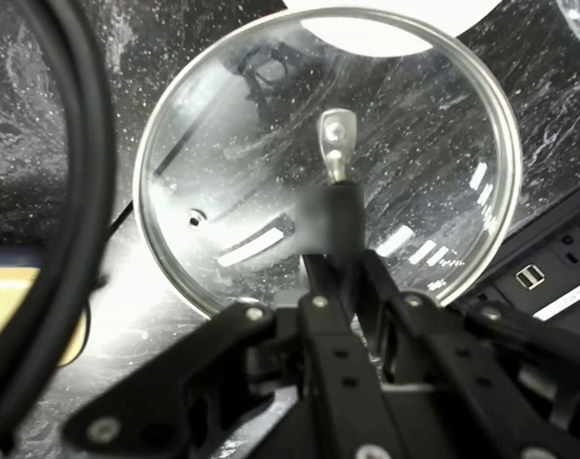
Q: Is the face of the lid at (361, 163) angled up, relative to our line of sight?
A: no
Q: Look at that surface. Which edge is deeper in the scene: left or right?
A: right
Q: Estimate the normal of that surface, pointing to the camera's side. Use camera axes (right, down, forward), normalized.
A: x=0.08, y=0.54, z=-0.84
